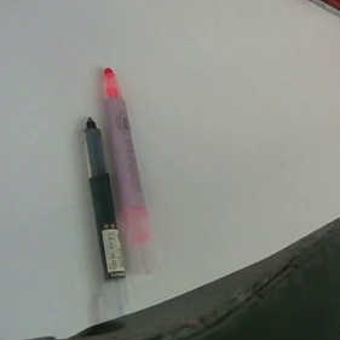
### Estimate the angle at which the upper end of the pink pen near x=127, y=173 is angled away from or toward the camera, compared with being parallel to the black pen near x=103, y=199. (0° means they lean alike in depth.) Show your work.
Ends: upper x=108, y=68; lower x=145, y=274
Axis, lower to upper (right, down, forward): [-0.16, -0.91, 0.39]
Other ends: upper x=89, y=119; lower x=116, y=279
Other axis, lower to upper: [-0.16, -0.89, 0.43]
Result: Toward the camera by 3°

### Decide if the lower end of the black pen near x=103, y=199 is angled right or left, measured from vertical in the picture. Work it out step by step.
Ends: lower x=116, y=279; upper x=89, y=119
Result: Right

